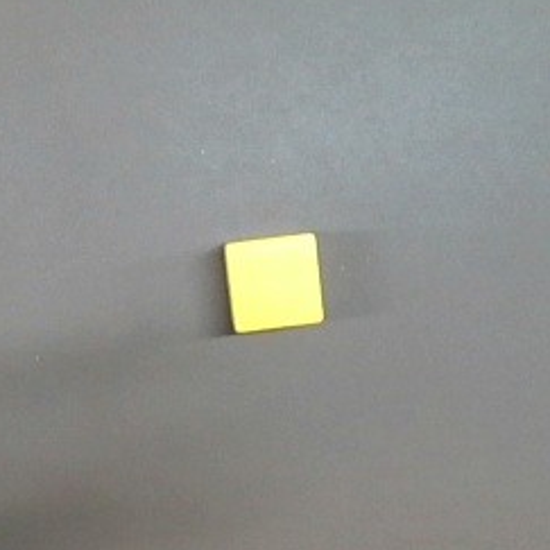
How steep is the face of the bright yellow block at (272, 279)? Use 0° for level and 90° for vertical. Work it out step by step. Normal (right, down, forward): (0.07, 0.01, -1.00)
Up: (0.08, 0.06, -1.00)
Result: 3°
